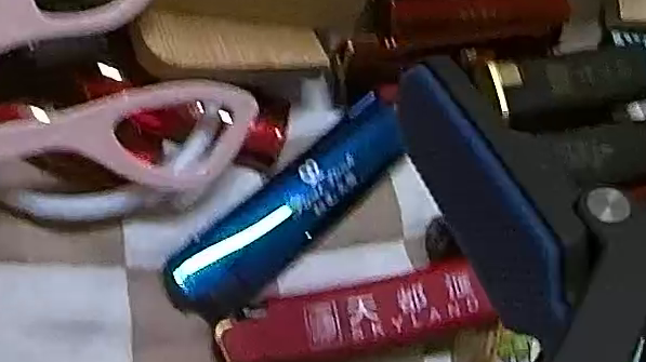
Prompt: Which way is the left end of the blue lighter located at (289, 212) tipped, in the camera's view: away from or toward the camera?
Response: toward the camera

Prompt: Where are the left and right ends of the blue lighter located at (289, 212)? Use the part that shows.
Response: (176, 307) and (394, 108)

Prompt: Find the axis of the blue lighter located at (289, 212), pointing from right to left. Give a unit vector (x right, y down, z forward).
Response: x=-0.64, y=0.63, z=-0.44

